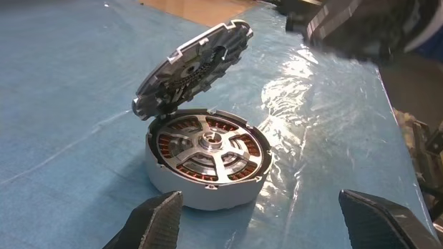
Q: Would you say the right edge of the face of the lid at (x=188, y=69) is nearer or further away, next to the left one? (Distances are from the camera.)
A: further away
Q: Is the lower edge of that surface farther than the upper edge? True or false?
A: true
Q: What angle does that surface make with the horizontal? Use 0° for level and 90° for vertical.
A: 71 deg
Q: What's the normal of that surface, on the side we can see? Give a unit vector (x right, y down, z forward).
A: (0.62, 0.72, -0.30)
